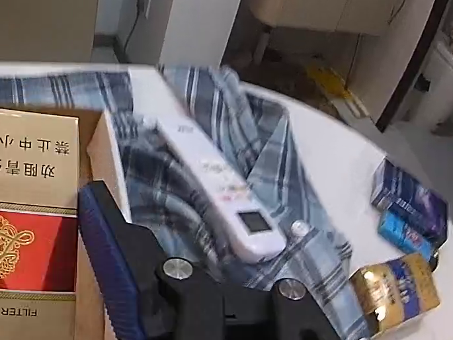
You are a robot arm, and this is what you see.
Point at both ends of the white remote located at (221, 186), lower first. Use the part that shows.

(269, 261) and (169, 113)

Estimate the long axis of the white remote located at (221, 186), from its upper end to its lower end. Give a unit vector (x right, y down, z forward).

[0.50, 0.63, -0.60]

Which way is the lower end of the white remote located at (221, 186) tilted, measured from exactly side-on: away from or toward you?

toward

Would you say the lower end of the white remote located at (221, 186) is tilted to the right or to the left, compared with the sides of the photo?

right

